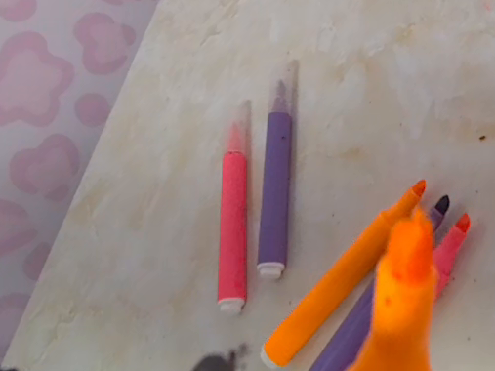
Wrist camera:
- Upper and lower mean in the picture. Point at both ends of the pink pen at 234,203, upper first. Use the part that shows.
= 238,101 and 230,313
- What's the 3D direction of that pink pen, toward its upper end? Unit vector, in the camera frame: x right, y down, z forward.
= (0.00, -0.82, 0.57)
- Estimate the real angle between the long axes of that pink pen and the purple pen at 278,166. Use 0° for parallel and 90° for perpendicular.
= 7°
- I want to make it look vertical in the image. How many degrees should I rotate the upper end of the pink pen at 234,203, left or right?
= turn it 2° left
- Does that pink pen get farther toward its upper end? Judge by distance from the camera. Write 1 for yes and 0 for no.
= 1
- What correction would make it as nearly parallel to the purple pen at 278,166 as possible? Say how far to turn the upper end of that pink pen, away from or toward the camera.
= turn it 6° toward the camera
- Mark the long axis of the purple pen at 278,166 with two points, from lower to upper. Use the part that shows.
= 270,279 and 286,60
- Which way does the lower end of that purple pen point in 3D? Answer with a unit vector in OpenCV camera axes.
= (-0.07, 0.87, -0.48)
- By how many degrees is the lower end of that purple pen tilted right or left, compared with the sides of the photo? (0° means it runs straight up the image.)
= 4° left
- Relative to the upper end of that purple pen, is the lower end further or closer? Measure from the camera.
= closer
